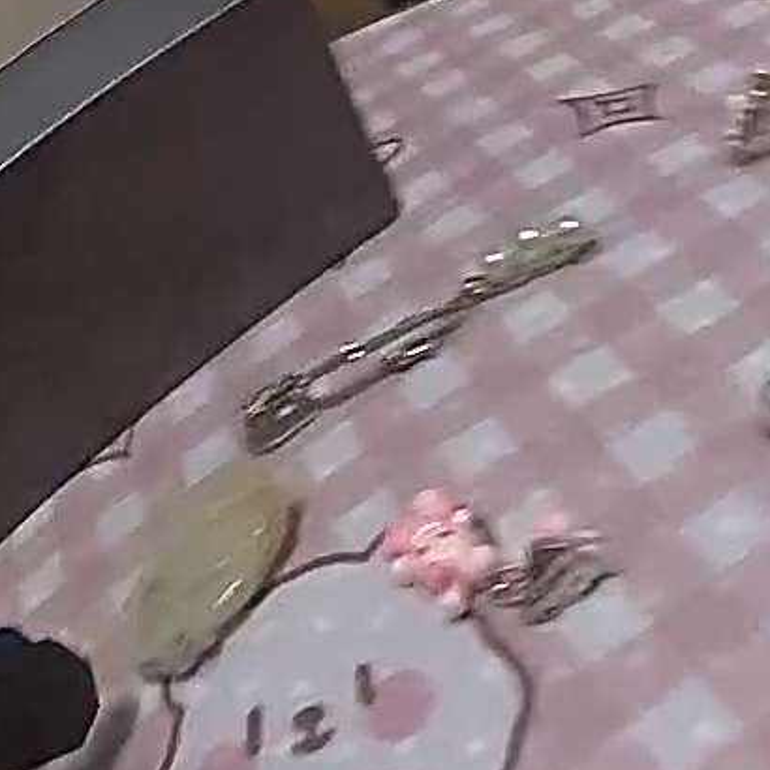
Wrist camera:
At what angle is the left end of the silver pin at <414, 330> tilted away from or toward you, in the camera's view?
5 deg away from me

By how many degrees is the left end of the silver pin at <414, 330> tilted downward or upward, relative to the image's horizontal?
32 deg downward

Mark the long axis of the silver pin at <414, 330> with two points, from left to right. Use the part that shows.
<244, 442> and <589, 225>

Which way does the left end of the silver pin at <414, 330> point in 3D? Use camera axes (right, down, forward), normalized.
[-0.85, 0.51, 0.13]

